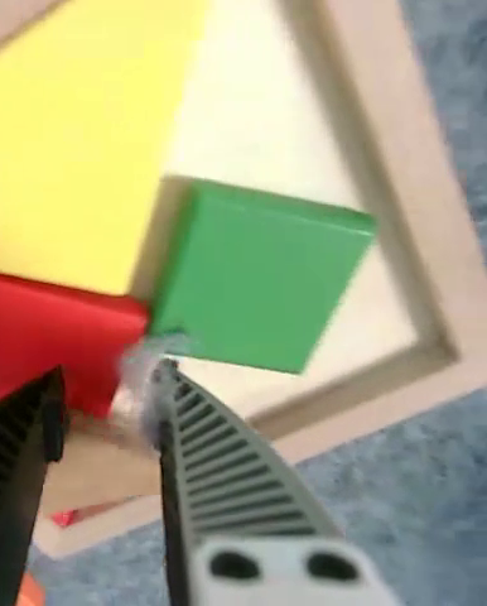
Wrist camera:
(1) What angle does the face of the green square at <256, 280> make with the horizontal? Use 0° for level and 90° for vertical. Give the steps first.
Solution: Normal (right, down, forward): (0.22, 0.51, -0.84)
Up: (0.23, 0.54, -0.81)
Result: 2°
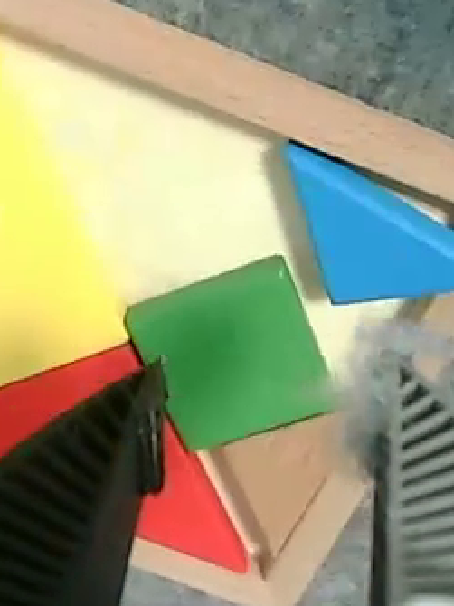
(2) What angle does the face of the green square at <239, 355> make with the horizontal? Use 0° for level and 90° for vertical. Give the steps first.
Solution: Normal (right, down, forward): (-0.01, 0.42, -0.91)
Up: (-0.04, 0.44, -0.90)
Result: 2°
